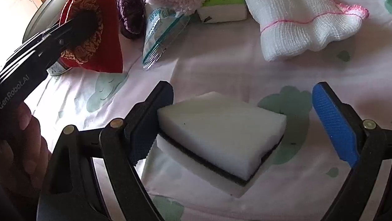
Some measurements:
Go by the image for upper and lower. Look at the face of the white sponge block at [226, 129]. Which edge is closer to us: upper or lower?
The lower edge.
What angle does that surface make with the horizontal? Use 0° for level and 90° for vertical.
34°.
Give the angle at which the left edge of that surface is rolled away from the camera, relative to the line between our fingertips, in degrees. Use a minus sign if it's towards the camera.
-7
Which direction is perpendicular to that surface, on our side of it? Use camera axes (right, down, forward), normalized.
(0.01, -0.76, -0.65)
